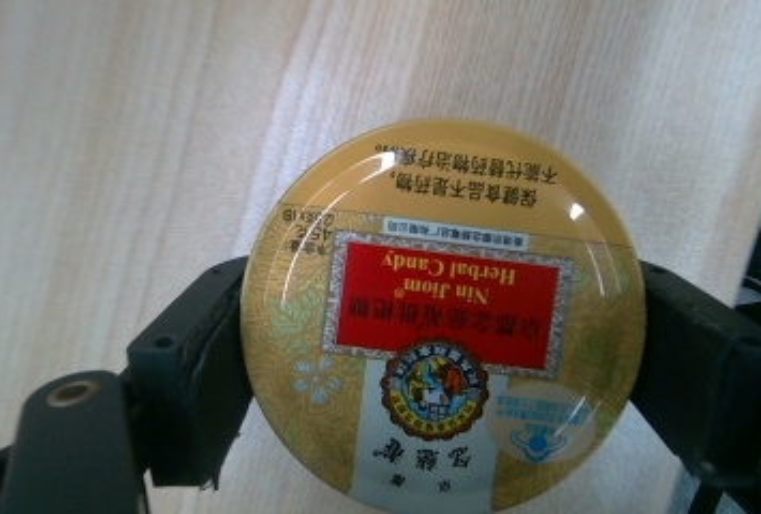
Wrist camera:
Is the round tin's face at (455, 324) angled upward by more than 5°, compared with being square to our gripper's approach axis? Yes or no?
yes
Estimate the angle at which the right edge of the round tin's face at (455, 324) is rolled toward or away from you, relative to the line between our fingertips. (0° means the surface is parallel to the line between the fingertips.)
0°
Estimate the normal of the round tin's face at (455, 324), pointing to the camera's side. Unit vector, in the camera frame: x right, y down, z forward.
(-0.01, 0.05, -1.00)
